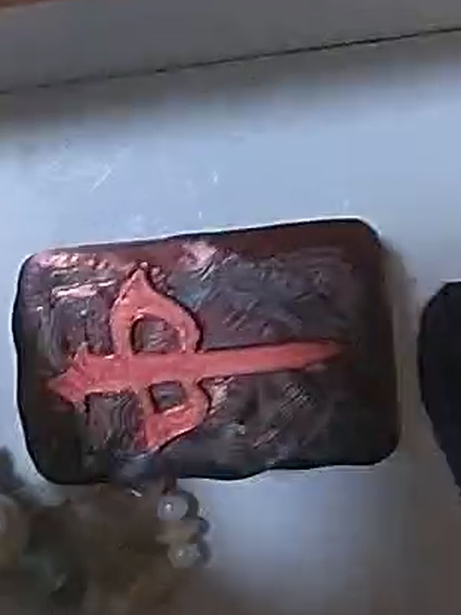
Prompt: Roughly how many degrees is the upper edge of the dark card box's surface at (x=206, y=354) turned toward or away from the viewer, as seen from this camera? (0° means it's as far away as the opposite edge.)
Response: toward by 5°

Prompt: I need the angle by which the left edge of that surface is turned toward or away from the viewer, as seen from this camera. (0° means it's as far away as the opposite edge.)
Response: away by 4°

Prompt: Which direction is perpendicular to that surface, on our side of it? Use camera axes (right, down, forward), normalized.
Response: (-0.04, 0.04, -1.00)

